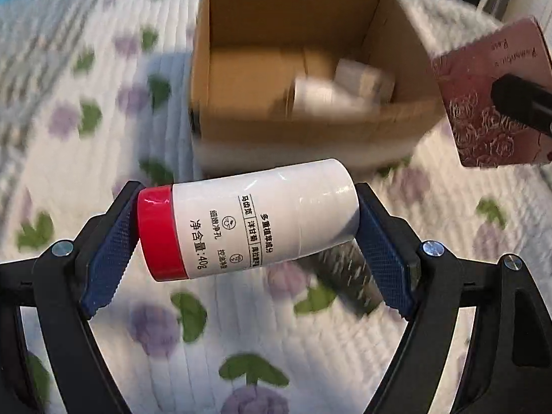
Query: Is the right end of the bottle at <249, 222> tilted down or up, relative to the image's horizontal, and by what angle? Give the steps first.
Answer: Ends: right <356, 194>; left <140, 241>
Result: 12° up.
